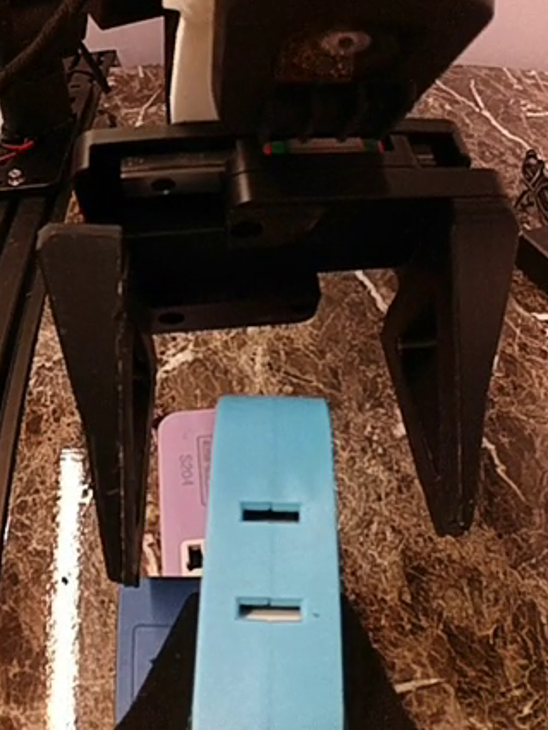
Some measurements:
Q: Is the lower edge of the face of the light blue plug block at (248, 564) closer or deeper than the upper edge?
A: Closer.
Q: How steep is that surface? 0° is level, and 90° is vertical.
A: 3 degrees.
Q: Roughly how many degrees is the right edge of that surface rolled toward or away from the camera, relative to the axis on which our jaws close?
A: Away by 1 degree.
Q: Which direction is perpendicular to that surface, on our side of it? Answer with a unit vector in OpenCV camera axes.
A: x=0.02, y=-0.67, z=-0.74
